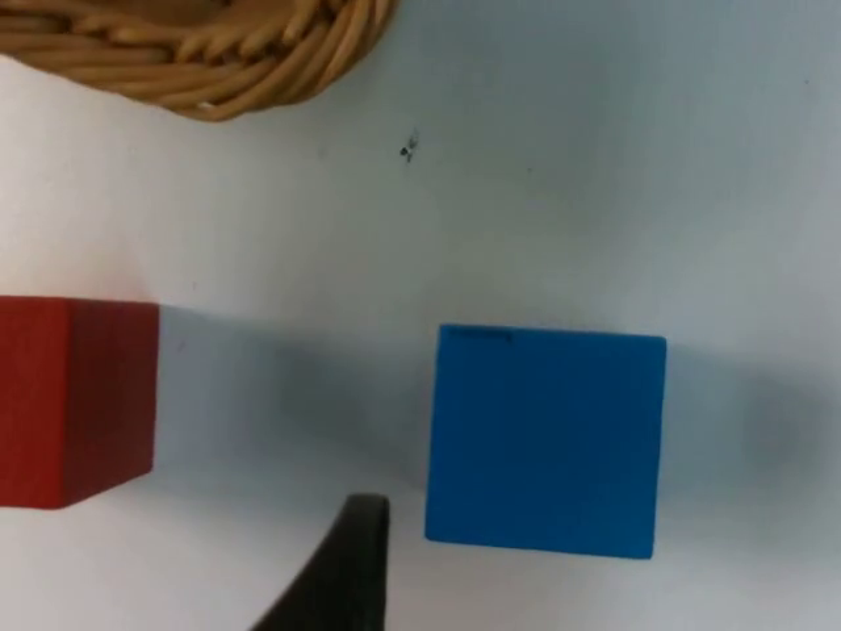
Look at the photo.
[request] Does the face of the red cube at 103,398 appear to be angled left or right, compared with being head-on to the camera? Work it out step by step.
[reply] Normal (right, down, forward): x=0.99, y=0.04, z=-0.09
Result: right
